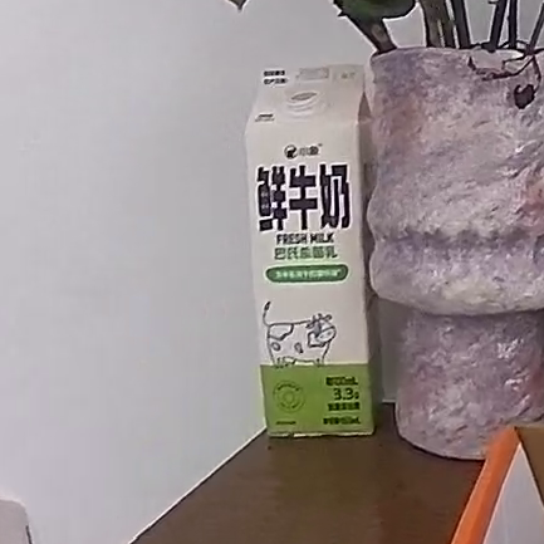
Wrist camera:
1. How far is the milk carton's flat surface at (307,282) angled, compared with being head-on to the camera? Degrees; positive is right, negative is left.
-12
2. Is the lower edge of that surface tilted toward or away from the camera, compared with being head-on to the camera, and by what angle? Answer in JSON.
{"direction": "away", "degrees": 12}
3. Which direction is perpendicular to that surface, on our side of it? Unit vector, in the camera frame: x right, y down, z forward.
[-0.24, 0.19, -0.95]
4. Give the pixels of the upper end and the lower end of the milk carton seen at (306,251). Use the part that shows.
(300,66) and (321,436)
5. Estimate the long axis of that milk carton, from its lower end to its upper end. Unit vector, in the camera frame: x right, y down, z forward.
[-0.08, -0.98, -0.17]
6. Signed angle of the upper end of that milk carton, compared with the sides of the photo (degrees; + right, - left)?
-3
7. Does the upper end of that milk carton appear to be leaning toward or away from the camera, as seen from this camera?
toward
